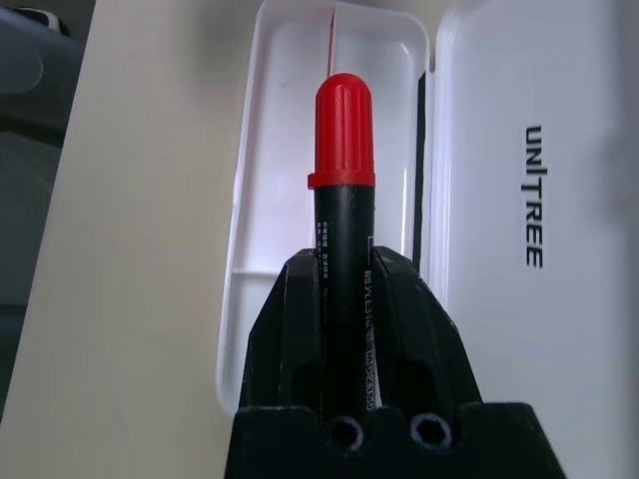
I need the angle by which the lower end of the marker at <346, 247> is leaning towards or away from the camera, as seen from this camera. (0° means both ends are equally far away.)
towards by 1°

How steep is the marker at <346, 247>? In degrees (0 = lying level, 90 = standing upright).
6°

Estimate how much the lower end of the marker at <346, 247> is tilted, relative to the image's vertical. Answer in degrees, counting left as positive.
-2

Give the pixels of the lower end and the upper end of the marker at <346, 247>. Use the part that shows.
<352, 423> and <339, 74>

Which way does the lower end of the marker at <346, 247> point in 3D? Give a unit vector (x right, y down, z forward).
[0.03, 1.00, -0.04]

